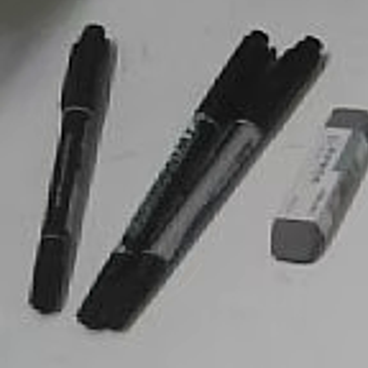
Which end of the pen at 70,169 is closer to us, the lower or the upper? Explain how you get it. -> Ends: upper 96,25; lower 44,313
Axis, lower to upper (right, down, forward): [0.09, -0.76, 0.65]
Result: The lower end
